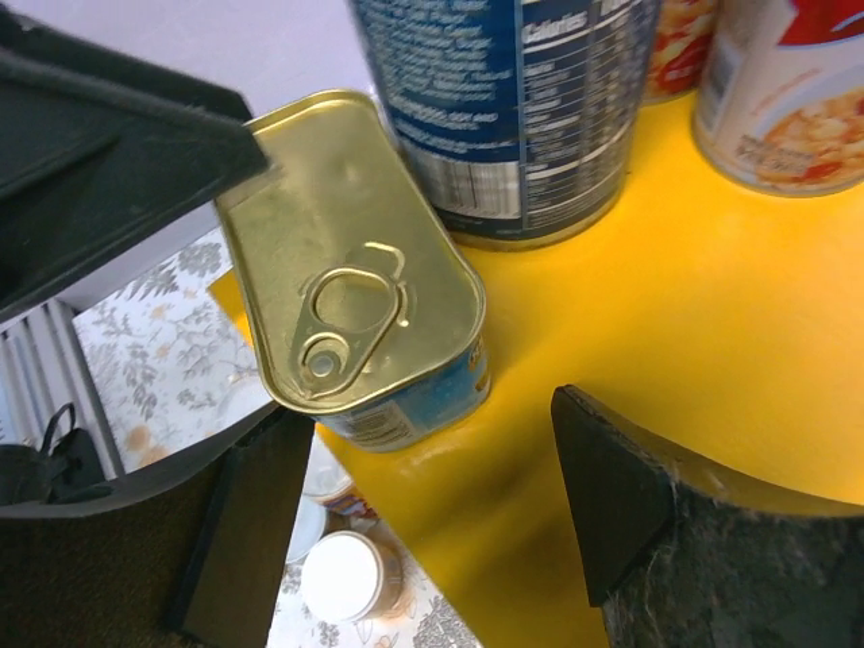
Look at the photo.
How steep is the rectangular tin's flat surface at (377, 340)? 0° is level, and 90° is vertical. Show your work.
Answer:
Normal (right, down, forward): (-0.19, -0.48, -0.86)
Up: (-0.17, -0.44, -0.88)
Result: 3 deg
